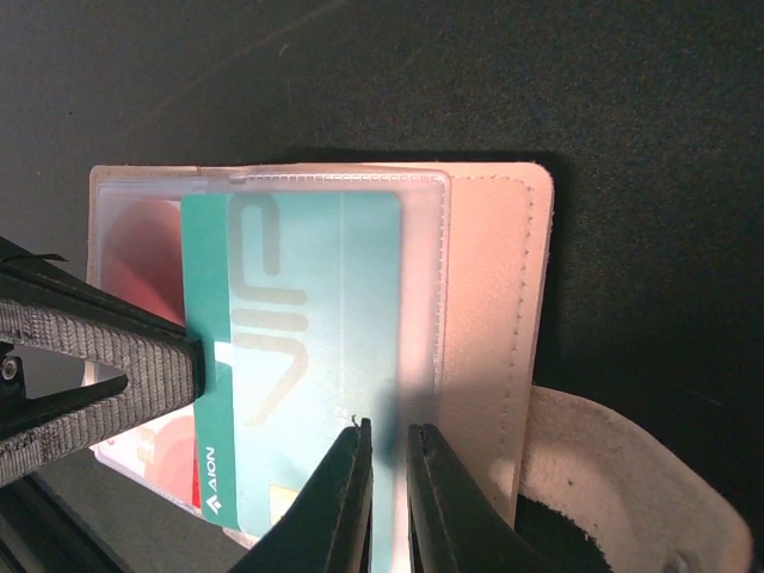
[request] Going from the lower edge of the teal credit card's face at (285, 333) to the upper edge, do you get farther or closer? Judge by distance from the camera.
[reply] closer
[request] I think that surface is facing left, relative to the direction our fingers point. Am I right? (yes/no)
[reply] yes
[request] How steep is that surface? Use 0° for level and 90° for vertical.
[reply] 10°
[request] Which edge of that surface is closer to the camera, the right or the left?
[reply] the right edge
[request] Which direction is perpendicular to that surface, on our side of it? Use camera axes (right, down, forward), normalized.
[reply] [-0.40, 0.11, -0.91]
